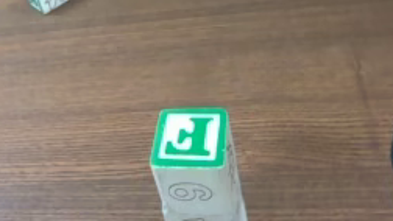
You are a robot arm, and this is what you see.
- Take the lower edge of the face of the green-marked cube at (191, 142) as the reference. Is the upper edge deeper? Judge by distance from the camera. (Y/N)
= Y
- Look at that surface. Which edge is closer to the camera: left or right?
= The right edge
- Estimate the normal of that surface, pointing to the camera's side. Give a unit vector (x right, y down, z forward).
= (-0.13, -0.66, -0.74)
